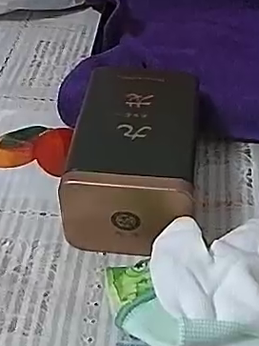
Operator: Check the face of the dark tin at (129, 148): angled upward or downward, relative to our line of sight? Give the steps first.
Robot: Normal (right, down, forward): x=-0.02, y=-0.70, z=-0.71
Result: up
